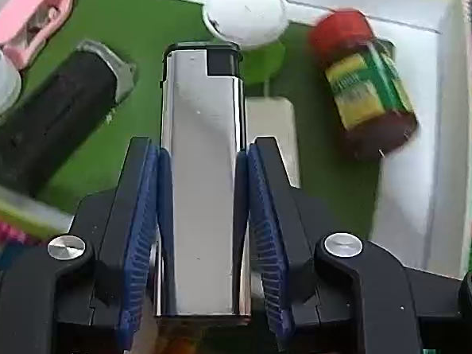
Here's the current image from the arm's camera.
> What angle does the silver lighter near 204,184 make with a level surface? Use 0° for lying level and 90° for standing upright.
8°
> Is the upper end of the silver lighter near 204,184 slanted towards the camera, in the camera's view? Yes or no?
No
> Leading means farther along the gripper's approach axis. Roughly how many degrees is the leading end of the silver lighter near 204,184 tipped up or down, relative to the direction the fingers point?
41° up
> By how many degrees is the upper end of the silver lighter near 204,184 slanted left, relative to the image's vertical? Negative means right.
1
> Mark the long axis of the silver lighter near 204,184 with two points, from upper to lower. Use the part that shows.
203,42 and 206,324
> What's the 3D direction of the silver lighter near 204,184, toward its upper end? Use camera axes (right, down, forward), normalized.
(-0.04, -0.96, 0.29)
